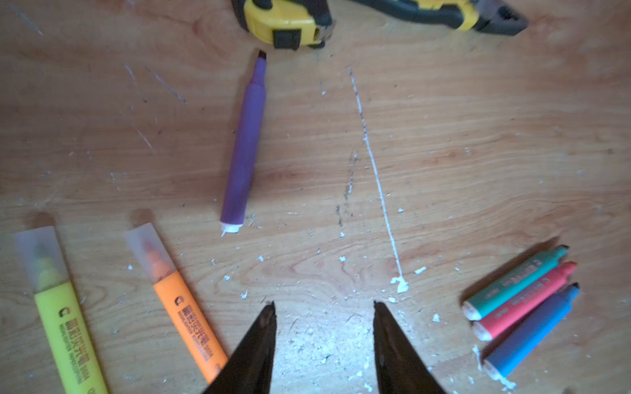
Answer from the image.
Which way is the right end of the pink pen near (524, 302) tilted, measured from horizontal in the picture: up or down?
Up.
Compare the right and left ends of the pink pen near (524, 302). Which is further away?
The right end.
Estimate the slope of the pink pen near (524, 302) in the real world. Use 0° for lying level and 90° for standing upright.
1 degree.
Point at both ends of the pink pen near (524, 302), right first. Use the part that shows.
(576, 263) and (477, 336)
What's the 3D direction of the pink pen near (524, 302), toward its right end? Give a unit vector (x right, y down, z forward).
[0.90, -0.42, 0.14]
